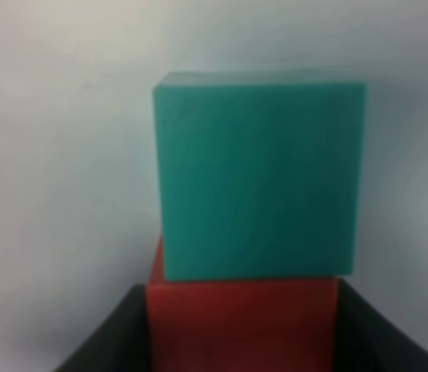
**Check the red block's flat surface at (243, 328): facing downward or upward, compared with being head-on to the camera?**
down

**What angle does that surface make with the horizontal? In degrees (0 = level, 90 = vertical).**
3 degrees

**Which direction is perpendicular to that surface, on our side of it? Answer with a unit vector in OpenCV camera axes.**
[0.03, 0.29, -0.96]

